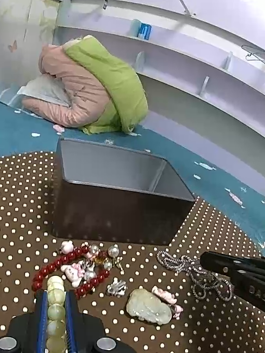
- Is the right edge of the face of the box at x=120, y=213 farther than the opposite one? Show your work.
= Normal (right, down, forward): [0.28, 0.53, -0.80]
Result: yes
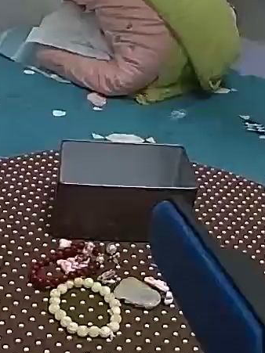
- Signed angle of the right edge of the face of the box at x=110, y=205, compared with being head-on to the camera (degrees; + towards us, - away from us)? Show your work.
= Normal (right, down, forward): [0.09, 0.51, -0.85]
Result: -3
